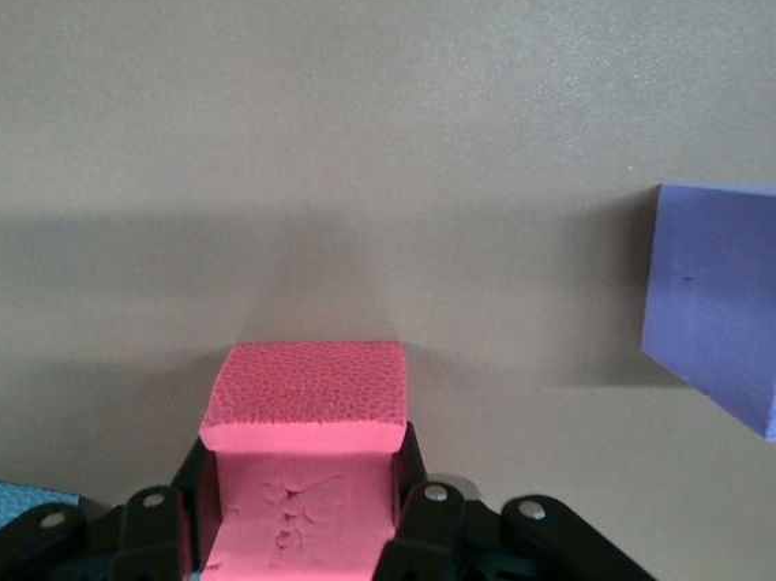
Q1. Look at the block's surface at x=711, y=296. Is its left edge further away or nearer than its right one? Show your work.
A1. Normal (right, down, forward): (-1.00, -0.02, -0.07)
Result: further away

